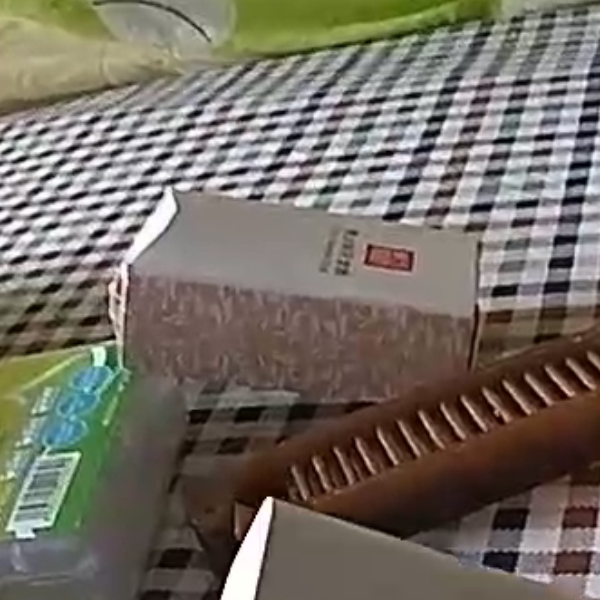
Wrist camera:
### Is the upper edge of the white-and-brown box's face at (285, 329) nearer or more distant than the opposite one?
Nearer

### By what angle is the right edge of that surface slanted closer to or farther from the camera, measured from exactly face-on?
9 deg closer to the camera

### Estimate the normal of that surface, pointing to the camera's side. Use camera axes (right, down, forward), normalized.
[-0.13, 0.34, -0.93]

